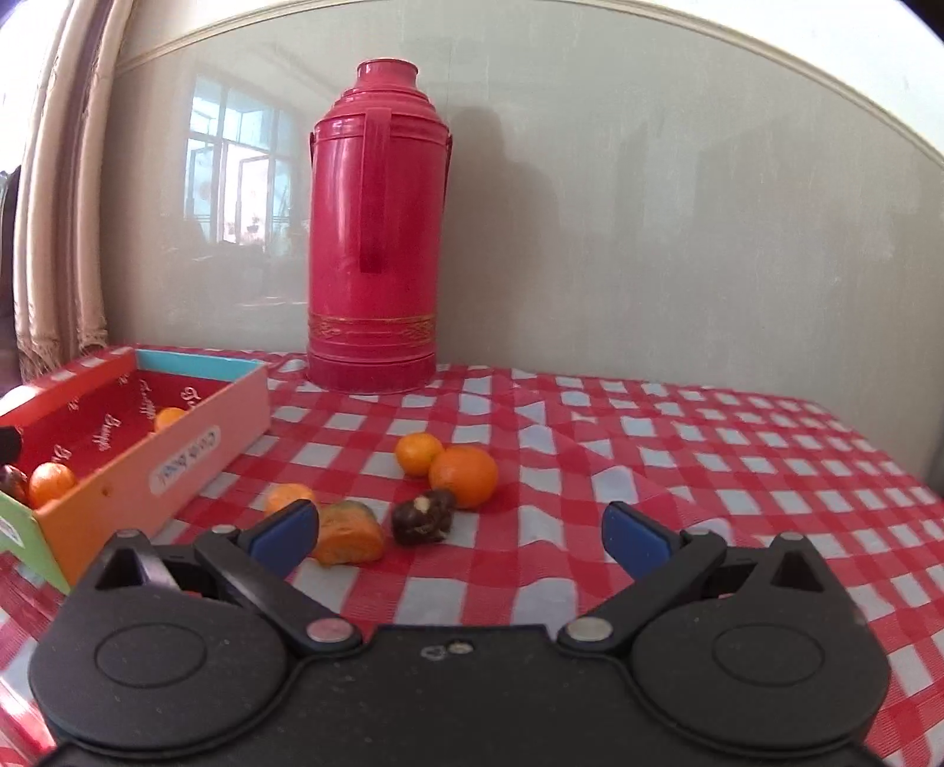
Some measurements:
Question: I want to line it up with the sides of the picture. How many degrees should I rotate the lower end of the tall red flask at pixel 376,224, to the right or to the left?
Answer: Turn it 3° right.

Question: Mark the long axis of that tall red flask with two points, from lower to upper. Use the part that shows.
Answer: 371,393 and 391,59

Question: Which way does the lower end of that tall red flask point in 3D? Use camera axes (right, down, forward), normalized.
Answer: [-0.09, 0.93, 0.37]

